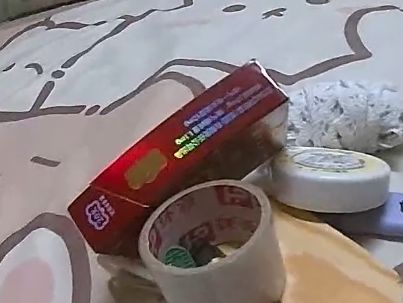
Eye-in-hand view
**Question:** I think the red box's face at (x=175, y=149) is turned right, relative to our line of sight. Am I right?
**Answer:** nope

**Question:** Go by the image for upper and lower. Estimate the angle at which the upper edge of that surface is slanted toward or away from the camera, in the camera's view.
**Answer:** 19° away

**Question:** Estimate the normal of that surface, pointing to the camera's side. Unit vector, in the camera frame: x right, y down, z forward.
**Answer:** [-0.17, -0.31, -0.94]

